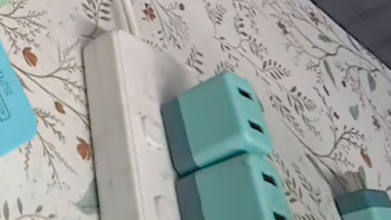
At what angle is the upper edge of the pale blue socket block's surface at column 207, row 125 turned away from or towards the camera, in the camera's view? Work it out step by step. Normal (right, down, forward): [-0.58, -0.27, -0.77]
Result: 18 degrees away from the camera
